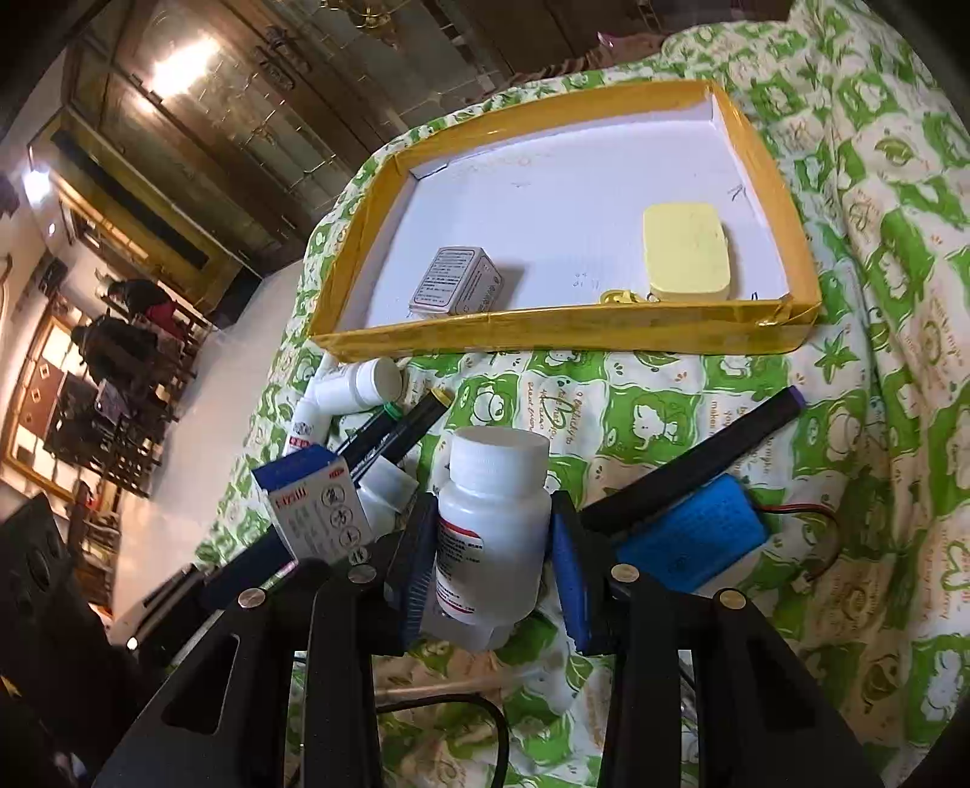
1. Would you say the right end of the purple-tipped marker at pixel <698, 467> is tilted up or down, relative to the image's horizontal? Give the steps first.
Ends: right <801, 394>; left <586, 529>
Result: Up
